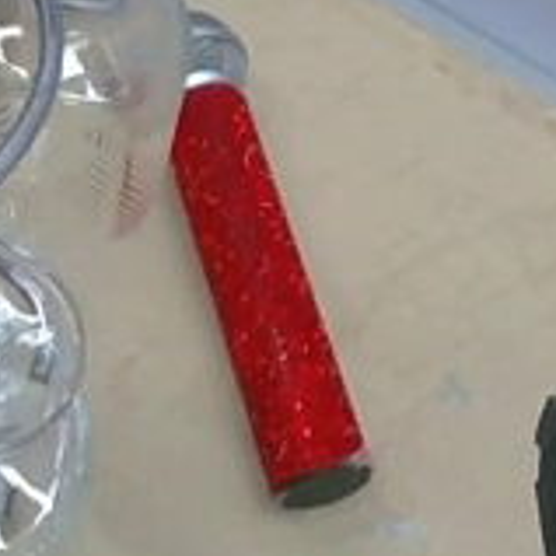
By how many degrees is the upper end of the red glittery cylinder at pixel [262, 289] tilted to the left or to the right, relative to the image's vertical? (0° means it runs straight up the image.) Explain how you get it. Ends: upper [196, 79]; lower [328, 502]
Result: 17° to the left
